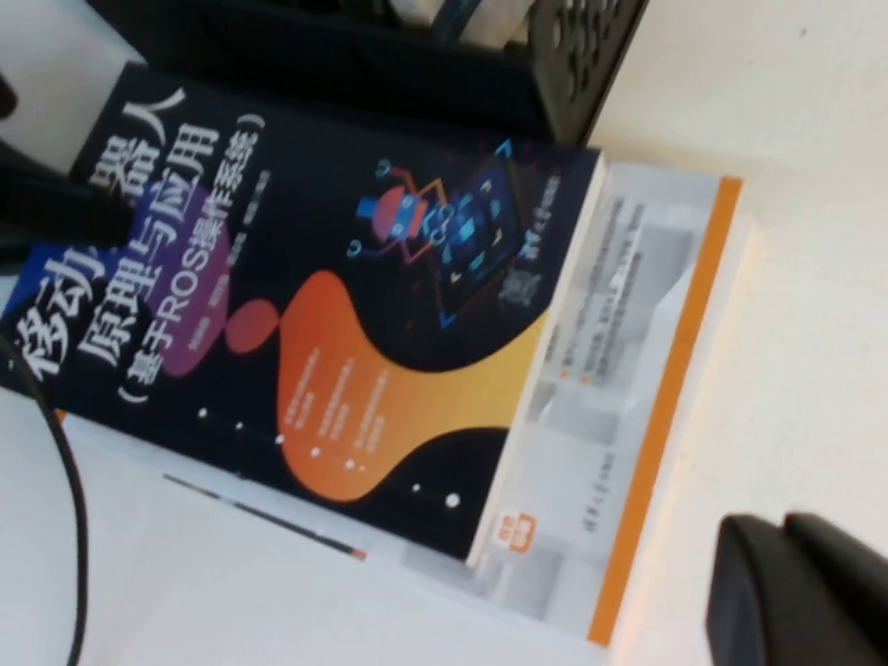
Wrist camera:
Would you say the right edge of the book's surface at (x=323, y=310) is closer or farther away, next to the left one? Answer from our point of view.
closer

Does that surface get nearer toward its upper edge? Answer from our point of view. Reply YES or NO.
NO

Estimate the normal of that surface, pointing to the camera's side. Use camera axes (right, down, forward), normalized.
x=-0.27, y=-0.28, z=-0.92

